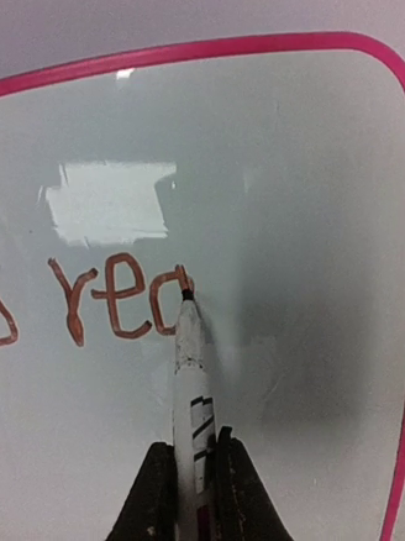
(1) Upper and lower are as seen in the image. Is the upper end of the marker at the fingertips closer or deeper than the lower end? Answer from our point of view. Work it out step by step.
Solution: Ends: upper (187, 265); lower (197, 540)
Axis, lower to upper (right, down, forward): [-0.05, -0.42, 0.91]
Result: Deeper
